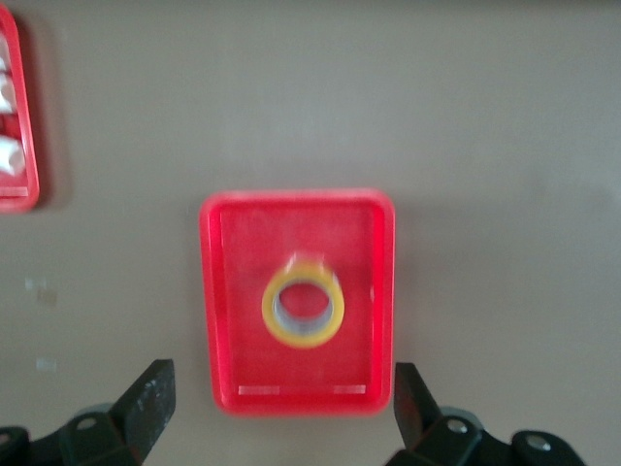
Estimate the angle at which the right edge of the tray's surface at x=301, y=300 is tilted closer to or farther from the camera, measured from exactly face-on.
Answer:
3° closer
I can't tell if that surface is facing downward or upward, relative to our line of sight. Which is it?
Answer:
down
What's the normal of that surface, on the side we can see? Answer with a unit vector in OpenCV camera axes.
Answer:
x=-0.03, y=0.18, z=-0.98
